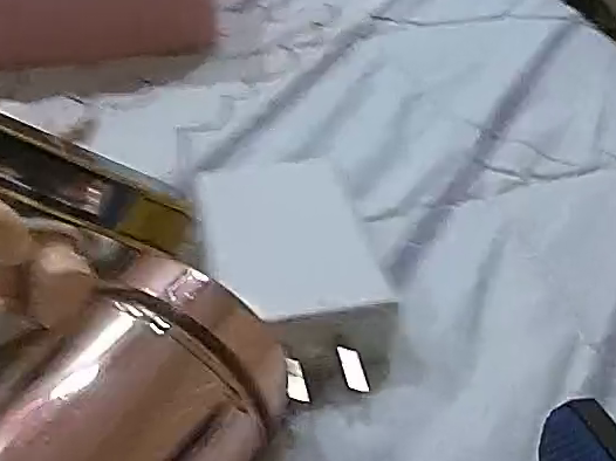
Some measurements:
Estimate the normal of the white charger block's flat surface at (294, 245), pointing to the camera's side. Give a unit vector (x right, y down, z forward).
(0.01, -0.72, -0.70)
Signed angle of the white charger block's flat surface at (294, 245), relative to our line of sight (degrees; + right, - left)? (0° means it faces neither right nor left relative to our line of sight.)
0
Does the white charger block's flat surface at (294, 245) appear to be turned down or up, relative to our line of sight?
up
